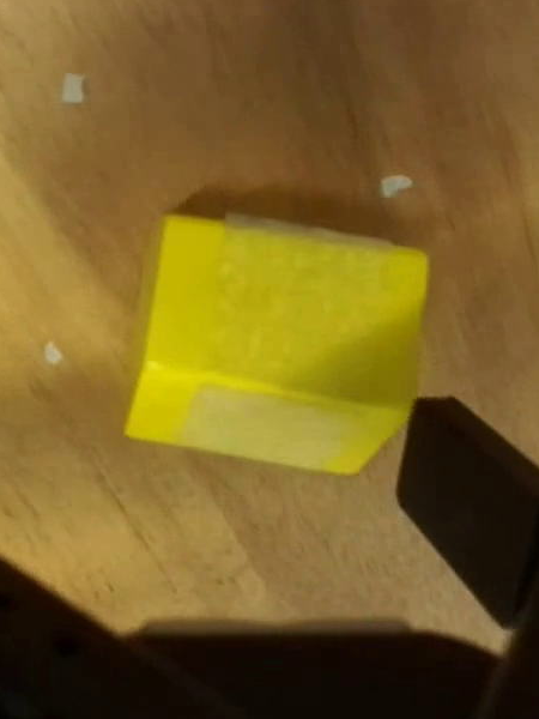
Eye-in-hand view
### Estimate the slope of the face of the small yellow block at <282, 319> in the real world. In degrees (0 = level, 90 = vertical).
34 deg.

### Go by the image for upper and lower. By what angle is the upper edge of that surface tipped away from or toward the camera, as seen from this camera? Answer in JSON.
{"direction": "away", "degrees": 14}

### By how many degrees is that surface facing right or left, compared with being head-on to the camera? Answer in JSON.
{"direction": "right", "degrees": 12}

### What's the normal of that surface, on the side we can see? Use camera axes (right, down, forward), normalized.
[0.19, -0.19, -0.96]

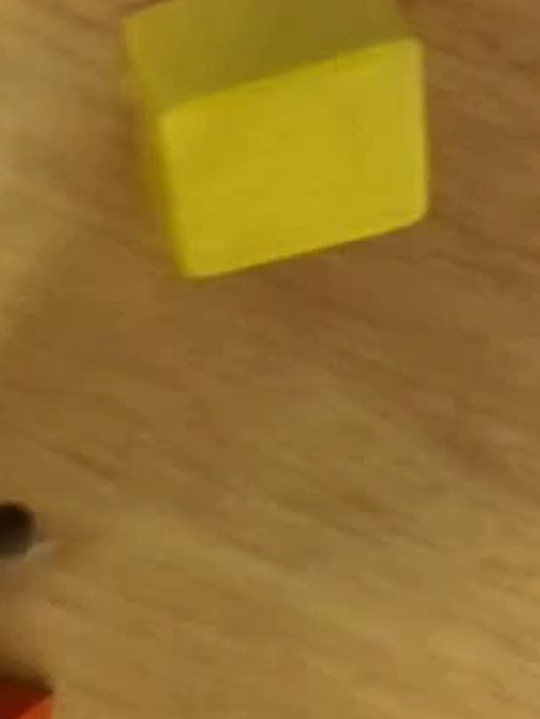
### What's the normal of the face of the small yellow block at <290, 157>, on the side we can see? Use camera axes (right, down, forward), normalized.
[0.23, 0.33, -0.92]

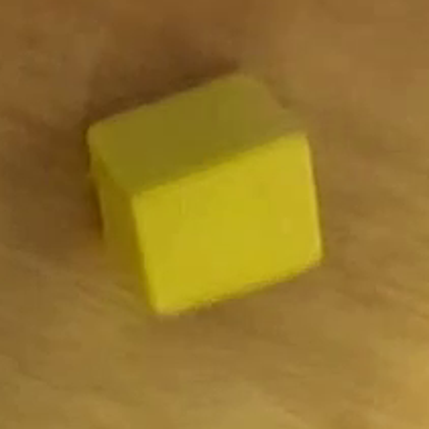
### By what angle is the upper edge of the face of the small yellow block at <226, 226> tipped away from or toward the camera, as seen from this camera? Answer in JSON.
{"direction": "toward", "degrees": 9}

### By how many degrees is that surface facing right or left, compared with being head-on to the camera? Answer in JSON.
{"direction": "right", "degrees": 20}

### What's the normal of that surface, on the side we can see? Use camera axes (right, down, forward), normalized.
[0.34, 0.13, -0.93]

